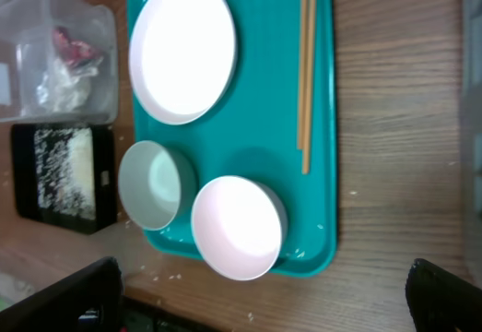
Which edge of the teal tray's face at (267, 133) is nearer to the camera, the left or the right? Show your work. Normal (right, down, forward): [-0.54, 0.08, -0.84]
Result: Right.
